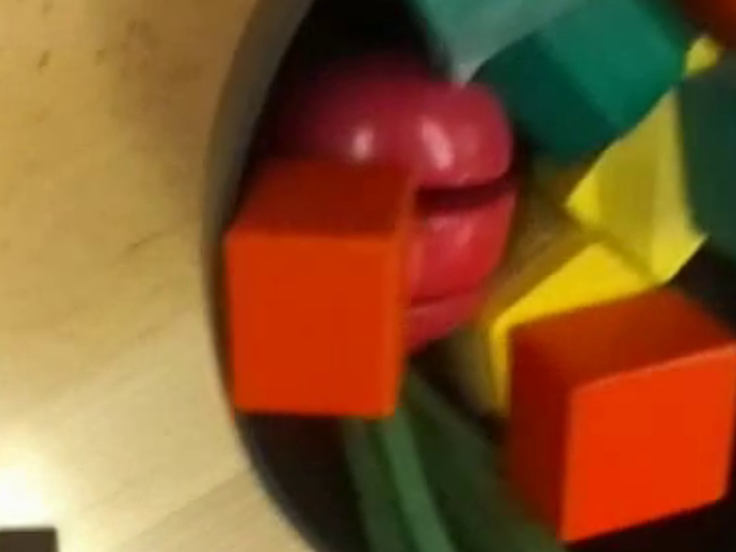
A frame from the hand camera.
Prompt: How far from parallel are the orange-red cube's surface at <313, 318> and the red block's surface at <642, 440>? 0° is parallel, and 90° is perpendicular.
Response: 20°

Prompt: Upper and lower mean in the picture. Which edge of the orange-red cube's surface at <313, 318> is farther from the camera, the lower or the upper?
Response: lower

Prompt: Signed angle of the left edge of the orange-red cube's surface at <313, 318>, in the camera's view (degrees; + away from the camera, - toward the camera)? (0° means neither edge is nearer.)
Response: 5

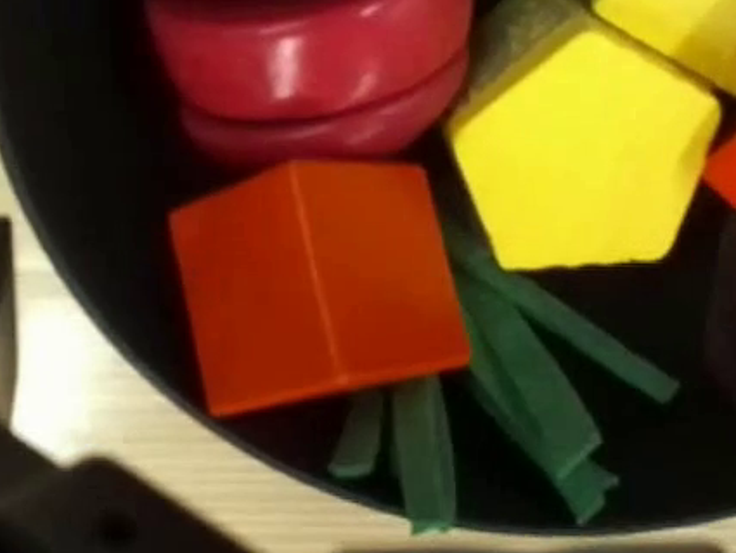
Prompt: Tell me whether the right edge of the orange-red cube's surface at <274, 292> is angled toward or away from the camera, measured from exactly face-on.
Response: toward

